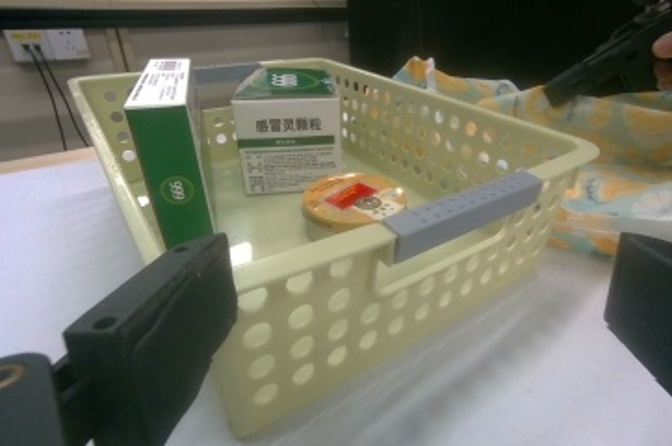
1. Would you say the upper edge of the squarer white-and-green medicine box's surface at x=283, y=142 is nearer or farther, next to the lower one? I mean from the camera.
nearer
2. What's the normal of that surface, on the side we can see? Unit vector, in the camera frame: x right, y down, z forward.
x=0.12, y=0.52, z=-0.85
